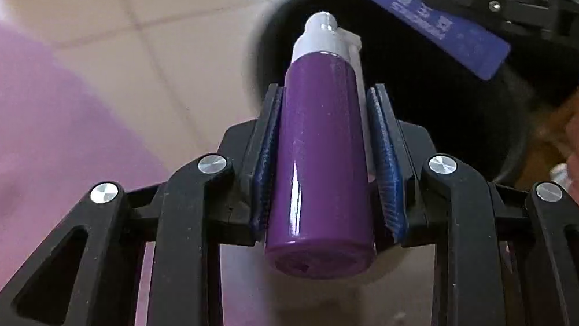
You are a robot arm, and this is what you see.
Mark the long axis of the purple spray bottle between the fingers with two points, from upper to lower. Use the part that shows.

[325, 11] and [316, 278]

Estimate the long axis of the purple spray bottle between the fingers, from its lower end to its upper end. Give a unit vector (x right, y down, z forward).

(0.09, -0.82, 0.56)

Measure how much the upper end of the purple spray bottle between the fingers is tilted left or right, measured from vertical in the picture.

right by 2 degrees

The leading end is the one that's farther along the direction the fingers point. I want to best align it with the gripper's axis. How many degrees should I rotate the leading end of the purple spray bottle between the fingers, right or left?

turn it left by 2 degrees

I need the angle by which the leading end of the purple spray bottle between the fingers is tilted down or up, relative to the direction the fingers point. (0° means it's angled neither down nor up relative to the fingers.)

up by 16 degrees

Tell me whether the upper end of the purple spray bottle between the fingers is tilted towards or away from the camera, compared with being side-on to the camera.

away from the camera

